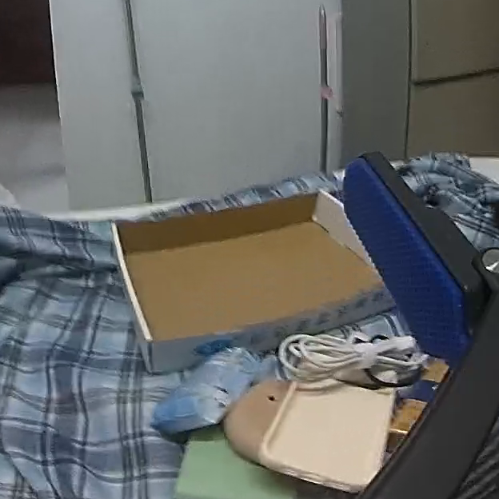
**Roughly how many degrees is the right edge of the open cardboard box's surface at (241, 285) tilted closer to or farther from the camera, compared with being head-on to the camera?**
Farther by 4 degrees.

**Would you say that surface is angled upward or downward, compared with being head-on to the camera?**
Up.

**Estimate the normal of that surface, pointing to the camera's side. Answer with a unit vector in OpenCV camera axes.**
x=0.04, y=-0.82, z=-0.56

